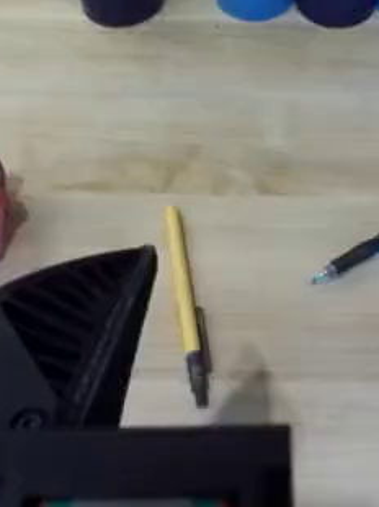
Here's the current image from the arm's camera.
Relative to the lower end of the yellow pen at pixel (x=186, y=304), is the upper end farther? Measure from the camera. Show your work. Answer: Ends: upper (x=169, y=206); lower (x=204, y=406)
Axis, lower to upper (right, down, forward): x=-0.17, y=-0.87, z=0.46
Result: Yes
